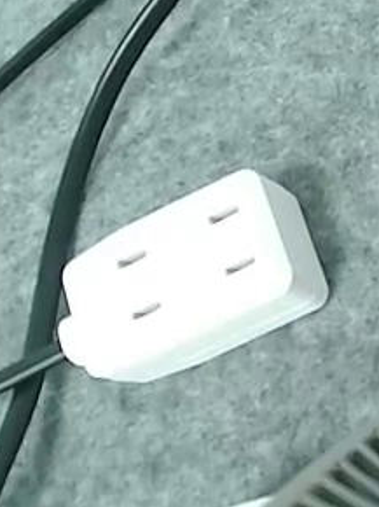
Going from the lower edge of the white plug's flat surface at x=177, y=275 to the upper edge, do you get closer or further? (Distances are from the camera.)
Further

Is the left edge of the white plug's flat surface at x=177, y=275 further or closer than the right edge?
Further

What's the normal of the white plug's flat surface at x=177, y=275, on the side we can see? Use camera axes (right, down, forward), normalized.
(-0.56, -0.18, -0.81)

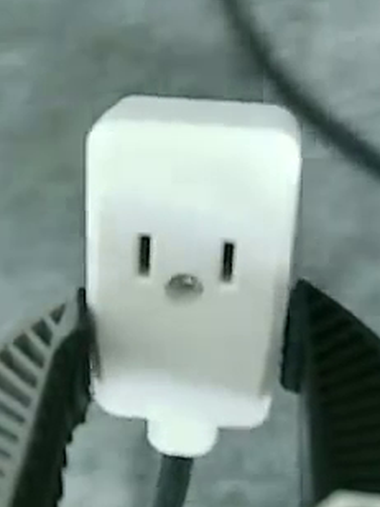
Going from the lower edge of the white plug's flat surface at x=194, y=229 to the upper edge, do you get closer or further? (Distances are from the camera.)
Closer

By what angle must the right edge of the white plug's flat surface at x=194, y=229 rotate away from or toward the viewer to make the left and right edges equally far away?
Turn it 8° away from the viewer

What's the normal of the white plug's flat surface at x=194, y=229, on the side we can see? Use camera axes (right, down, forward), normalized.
(-0.14, 0.38, -0.92)

